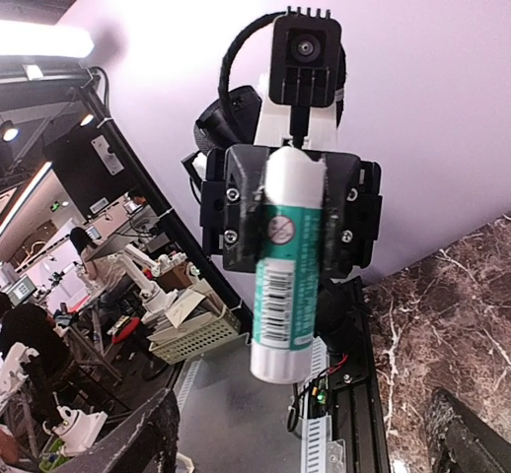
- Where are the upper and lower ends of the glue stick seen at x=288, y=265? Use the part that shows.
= x=297, y=147 and x=280, y=383
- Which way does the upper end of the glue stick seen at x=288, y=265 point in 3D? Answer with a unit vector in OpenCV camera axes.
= [0.06, -0.99, -0.09]
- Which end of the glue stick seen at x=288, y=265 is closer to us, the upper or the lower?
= upper
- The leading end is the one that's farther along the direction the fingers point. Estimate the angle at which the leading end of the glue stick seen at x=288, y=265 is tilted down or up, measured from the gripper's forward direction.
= 69 degrees up
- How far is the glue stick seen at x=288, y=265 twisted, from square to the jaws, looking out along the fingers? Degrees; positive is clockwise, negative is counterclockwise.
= 5
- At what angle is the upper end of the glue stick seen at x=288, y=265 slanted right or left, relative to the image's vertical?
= 4 degrees right
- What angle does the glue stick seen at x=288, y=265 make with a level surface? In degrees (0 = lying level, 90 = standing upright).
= 51 degrees
